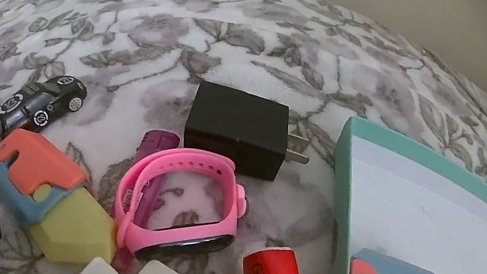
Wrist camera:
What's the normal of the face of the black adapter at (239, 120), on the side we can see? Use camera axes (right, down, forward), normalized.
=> [0.23, -0.61, -0.76]
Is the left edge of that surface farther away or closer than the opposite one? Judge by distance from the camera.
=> closer
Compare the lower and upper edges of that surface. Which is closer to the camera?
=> lower
